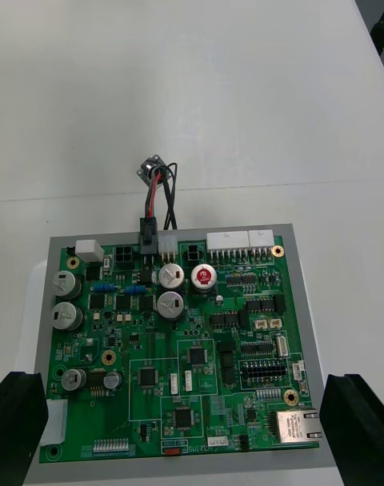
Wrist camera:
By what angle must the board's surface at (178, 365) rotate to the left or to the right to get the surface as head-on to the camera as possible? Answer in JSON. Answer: {"turn": "right", "degrees": 3}
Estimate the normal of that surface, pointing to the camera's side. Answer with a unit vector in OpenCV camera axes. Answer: [-0.02, -0.34, -0.94]
